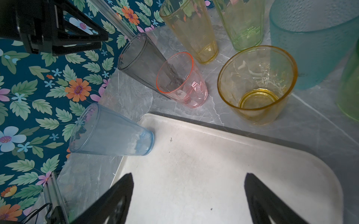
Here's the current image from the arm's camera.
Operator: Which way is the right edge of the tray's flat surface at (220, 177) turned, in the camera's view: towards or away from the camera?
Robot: Towards.
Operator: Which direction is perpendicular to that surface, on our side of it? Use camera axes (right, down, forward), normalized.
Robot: [-0.56, -0.37, -0.74]
